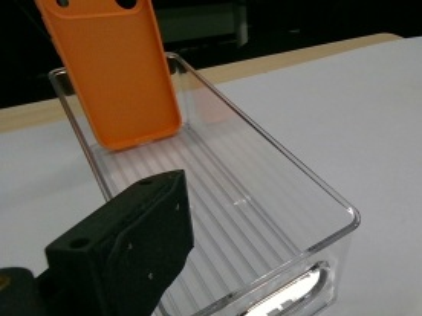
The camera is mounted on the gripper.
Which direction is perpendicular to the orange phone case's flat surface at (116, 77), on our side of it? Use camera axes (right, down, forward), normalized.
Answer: (0.37, 0.33, -0.87)
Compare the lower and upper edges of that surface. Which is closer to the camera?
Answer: upper
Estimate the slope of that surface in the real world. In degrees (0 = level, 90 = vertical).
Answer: 78 degrees
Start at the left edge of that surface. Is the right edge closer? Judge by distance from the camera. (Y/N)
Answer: N
